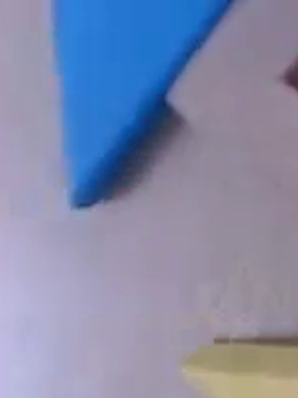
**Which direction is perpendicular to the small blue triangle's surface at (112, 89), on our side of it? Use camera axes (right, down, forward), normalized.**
[-0.30, 0.06, -0.95]

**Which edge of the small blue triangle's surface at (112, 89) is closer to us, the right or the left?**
right

